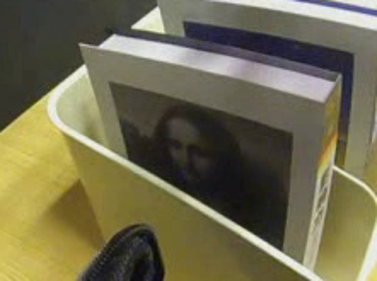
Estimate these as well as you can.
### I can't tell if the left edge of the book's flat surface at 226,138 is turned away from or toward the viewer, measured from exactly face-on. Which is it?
away

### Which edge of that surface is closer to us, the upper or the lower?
upper

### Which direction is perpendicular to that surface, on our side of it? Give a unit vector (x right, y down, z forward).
(-0.56, 0.55, -0.62)

